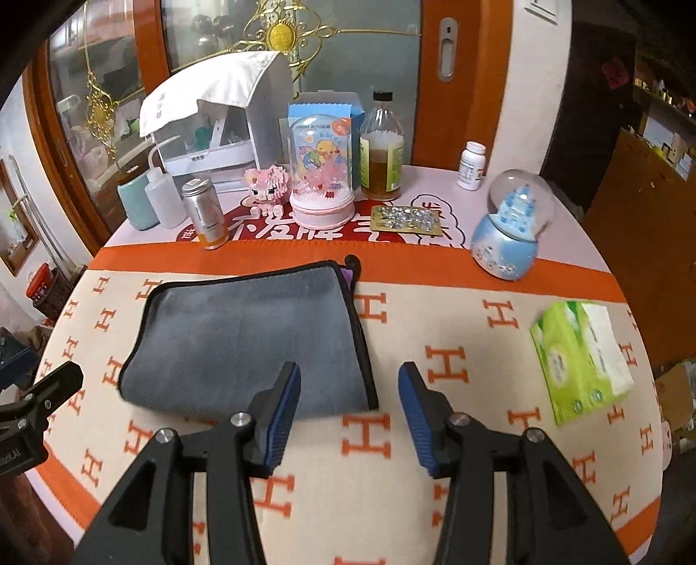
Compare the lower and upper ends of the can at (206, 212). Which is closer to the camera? the upper end
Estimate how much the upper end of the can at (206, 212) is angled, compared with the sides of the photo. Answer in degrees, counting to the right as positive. -18
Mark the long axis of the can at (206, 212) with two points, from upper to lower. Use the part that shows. (195, 177) and (218, 247)
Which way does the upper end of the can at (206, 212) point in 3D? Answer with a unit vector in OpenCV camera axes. [-0.03, -0.74, -0.67]
